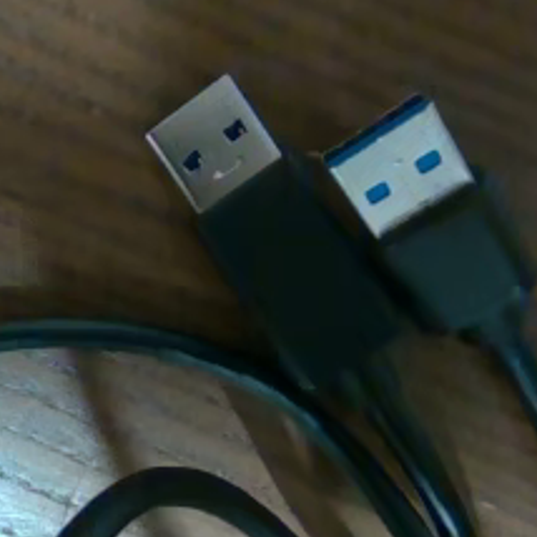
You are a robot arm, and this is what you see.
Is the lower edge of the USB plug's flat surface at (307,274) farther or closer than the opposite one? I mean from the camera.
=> farther
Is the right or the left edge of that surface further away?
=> right
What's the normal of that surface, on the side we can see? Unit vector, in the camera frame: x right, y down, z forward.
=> x=0.24, y=0.14, z=-0.96
